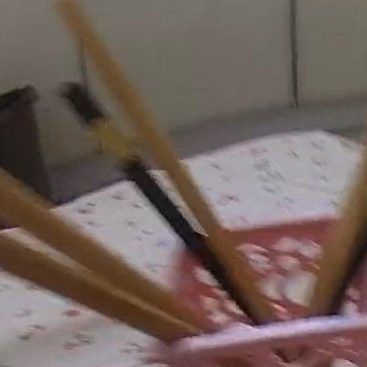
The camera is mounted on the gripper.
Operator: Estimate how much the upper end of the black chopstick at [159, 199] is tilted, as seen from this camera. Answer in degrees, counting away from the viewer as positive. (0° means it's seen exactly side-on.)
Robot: 6
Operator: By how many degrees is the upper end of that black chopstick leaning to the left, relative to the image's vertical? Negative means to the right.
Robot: 39
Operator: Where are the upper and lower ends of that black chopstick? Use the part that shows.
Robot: [66, 82] and [256, 319]
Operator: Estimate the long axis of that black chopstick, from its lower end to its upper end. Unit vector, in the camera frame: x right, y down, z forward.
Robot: (-0.62, -0.78, 0.09)
